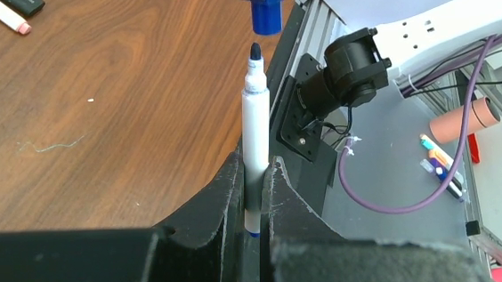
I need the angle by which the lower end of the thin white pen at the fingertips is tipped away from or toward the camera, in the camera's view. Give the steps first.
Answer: Ends: lower 252,237; upper 258,43
Axis, upper to lower (right, down, forward): x=-0.02, y=0.86, z=0.52
Result: 33° away
